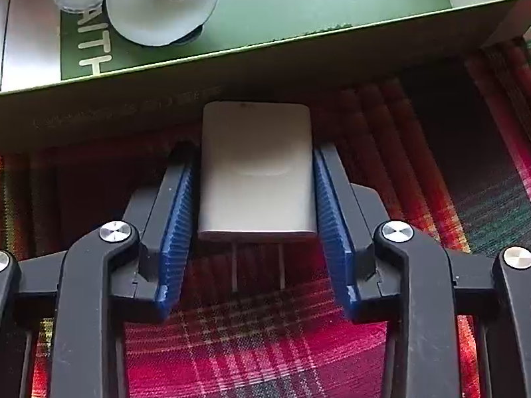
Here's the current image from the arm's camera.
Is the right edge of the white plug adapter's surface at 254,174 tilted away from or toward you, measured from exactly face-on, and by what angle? away from me by 4°
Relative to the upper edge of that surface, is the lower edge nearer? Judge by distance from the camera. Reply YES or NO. YES
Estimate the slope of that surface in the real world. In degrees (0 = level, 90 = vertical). 6°
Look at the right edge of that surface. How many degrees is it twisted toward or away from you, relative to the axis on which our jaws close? away from me by 2°
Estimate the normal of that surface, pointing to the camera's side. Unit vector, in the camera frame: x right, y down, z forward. [0.09, -0.19, -0.98]
